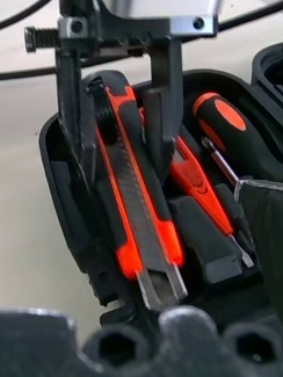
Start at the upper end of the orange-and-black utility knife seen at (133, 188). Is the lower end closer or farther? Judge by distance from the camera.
closer
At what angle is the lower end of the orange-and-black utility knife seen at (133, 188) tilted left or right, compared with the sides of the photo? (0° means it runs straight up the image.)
right by 14 deg
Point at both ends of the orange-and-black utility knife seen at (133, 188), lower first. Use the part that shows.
(164, 309) and (103, 70)
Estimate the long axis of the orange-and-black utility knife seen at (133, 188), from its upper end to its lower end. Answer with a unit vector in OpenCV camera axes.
(0.21, 0.81, -0.55)
